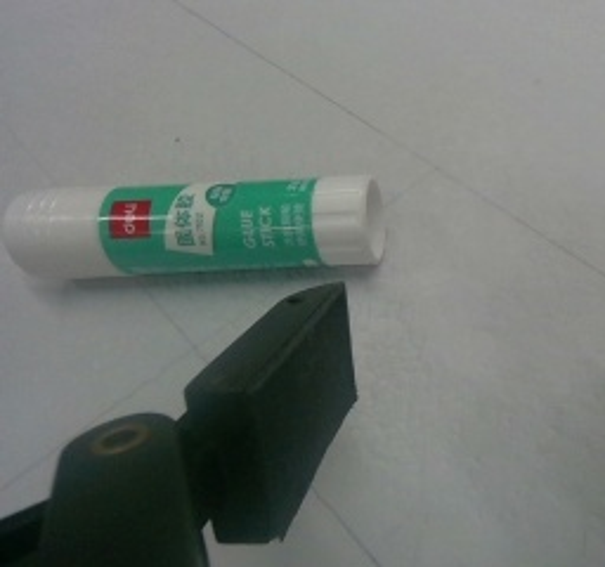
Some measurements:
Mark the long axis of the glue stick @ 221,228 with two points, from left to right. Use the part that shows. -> 3,239 and 383,219
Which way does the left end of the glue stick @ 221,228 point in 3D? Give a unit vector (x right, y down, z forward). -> [-0.94, 0.05, 0.35]
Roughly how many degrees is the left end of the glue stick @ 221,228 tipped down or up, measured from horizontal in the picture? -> down by 3 degrees
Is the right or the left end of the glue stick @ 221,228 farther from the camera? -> the left end
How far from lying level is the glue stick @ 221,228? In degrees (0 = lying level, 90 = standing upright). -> 0 degrees
